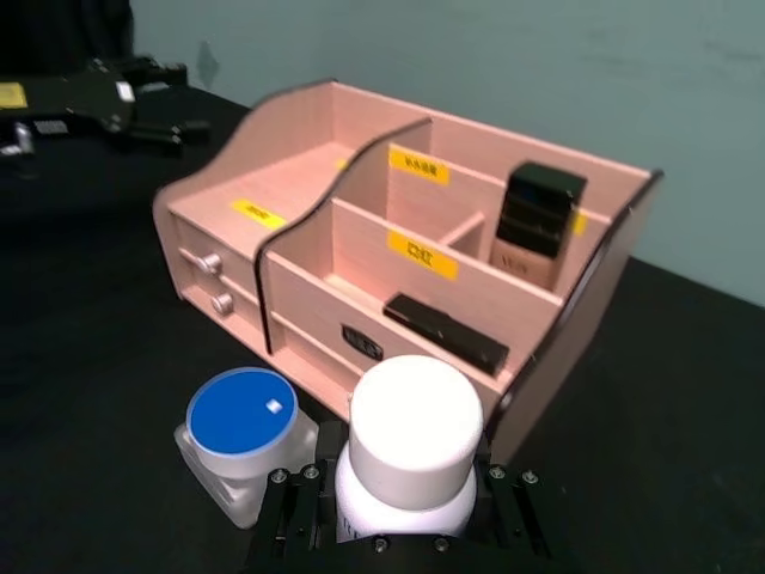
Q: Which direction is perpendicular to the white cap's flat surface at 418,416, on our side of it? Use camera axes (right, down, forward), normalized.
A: (0.01, -0.80, -0.60)
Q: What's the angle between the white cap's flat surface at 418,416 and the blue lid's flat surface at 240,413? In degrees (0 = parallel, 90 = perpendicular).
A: 1°
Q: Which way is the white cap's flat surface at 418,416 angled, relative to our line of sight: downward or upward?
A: Upward
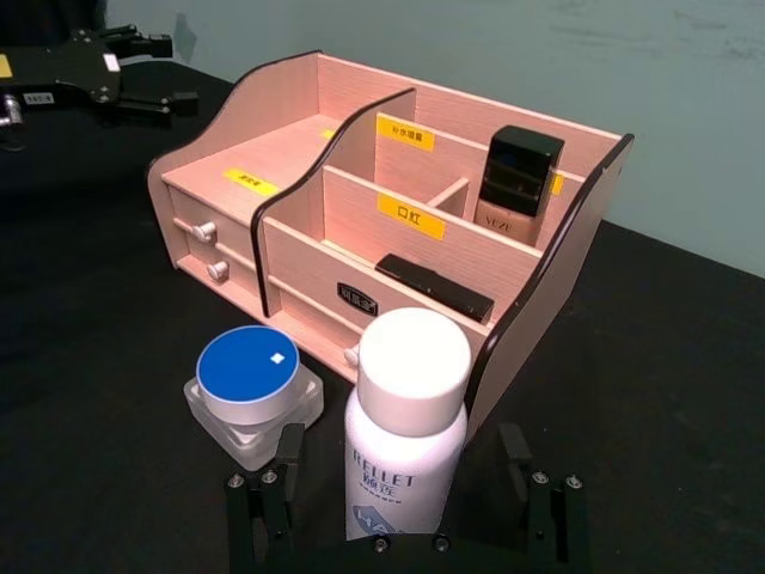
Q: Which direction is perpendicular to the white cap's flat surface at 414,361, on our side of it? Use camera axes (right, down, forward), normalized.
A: (0.05, -0.70, -0.71)
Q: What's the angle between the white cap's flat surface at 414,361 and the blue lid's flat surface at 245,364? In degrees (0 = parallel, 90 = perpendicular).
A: 5°
